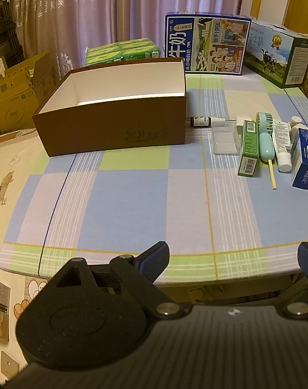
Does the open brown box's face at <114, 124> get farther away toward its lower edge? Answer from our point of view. yes
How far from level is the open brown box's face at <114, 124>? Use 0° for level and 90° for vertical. 89°
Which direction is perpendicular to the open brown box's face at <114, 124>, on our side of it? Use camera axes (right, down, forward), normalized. [-0.01, 0.79, -0.62]
